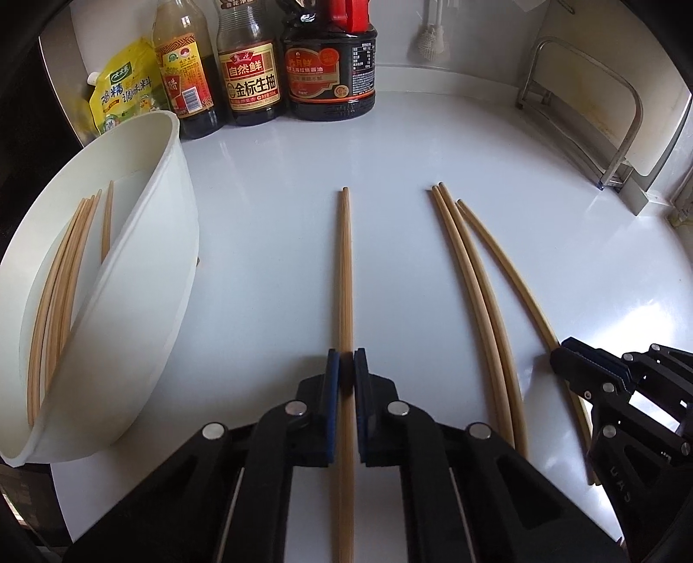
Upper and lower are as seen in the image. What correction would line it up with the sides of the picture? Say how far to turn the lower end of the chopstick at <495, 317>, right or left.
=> turn it 17° left
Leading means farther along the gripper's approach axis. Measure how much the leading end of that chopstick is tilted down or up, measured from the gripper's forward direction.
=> 47° up
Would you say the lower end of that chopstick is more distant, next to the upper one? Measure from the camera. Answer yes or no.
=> no
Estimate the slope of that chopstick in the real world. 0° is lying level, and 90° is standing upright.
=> 0°
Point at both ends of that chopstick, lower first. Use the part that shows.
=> <523, 459> and <440, 182>
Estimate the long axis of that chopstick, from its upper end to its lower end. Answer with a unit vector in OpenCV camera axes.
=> (0.10, 0.86, -0.49)
